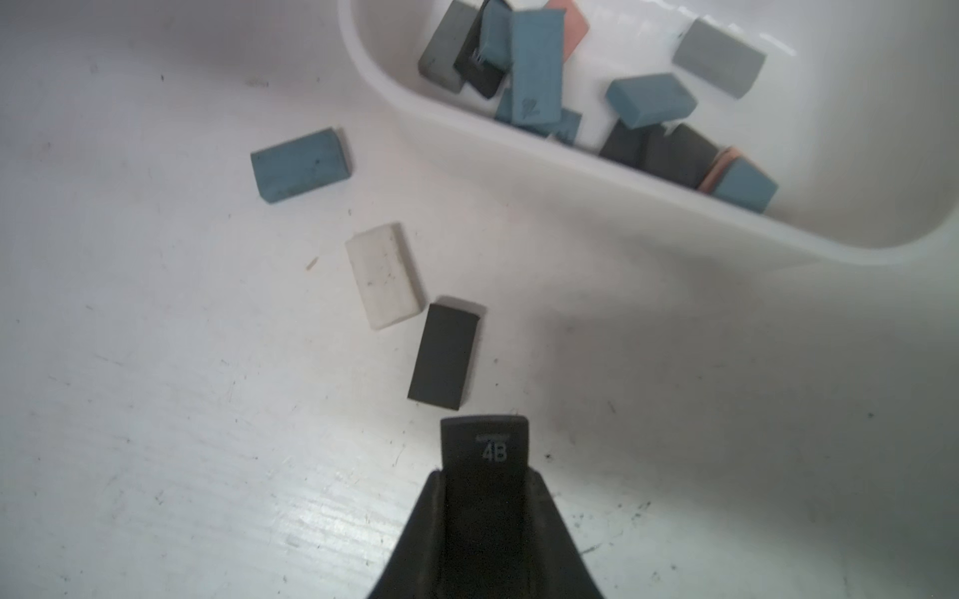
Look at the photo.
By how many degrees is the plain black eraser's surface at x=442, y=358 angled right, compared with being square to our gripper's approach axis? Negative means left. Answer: 4
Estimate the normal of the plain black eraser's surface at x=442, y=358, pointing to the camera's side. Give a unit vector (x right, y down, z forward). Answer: x=0.05, y=-0.17, z=-0.98
